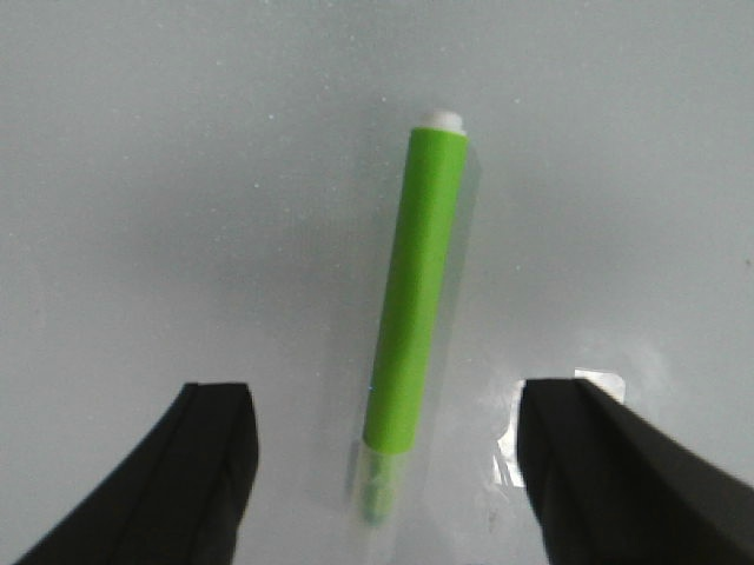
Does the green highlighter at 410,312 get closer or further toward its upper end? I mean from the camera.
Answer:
closer
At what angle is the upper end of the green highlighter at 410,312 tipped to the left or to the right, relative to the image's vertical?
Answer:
to the right by 9°
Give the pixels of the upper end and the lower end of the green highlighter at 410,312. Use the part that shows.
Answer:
443,111 and 375,524
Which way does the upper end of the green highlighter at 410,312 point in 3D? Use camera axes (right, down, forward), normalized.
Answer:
[0.15, -0.97, -0.20]
